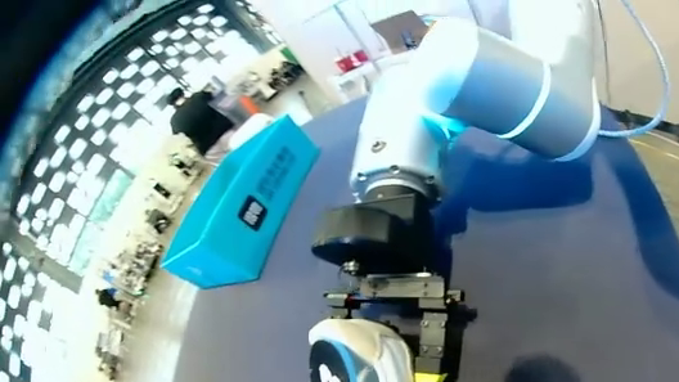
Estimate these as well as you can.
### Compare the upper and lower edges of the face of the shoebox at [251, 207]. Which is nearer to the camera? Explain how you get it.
Normal (right, down, forward): [0.78, -0.22, -0.59]
Result: The lower edge.

